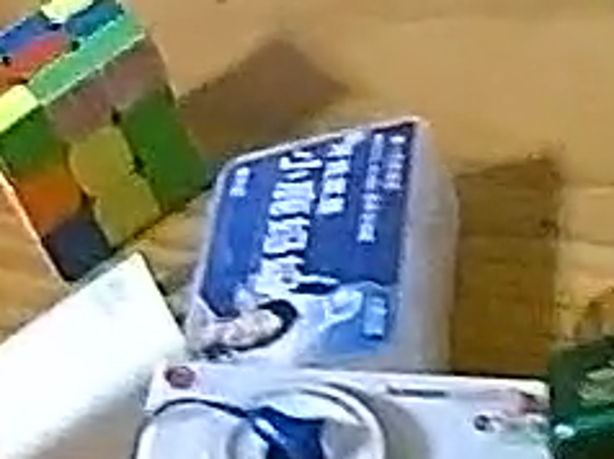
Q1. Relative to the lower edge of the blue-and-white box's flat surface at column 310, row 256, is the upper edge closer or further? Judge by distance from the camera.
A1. Further

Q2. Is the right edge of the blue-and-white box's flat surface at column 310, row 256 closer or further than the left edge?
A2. Closer

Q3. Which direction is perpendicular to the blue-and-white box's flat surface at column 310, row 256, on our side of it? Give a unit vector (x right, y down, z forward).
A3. [-0.35, -0.73, -0.58]

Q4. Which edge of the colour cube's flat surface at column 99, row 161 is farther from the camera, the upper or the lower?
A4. The lower edge

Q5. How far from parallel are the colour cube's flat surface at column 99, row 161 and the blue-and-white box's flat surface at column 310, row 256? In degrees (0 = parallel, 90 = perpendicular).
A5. 88 degrees

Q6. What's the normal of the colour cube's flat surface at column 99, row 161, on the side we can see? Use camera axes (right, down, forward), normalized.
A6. [0.41, 0.41, -0.81]

